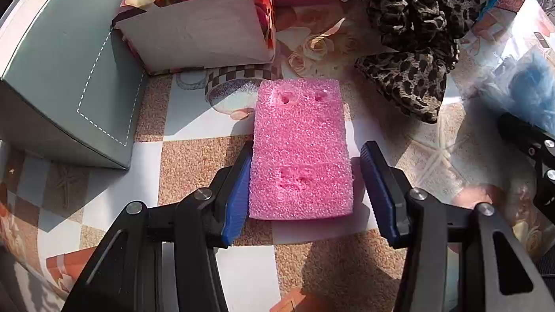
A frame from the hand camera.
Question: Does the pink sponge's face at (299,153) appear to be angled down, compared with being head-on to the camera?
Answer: no

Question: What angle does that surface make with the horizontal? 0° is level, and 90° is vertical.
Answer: 2°

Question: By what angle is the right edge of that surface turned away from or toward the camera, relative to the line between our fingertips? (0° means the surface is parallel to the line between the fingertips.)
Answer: away by 1°

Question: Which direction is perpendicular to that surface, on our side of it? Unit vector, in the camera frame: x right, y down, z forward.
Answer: (-0.09, -0.29, -0.95)

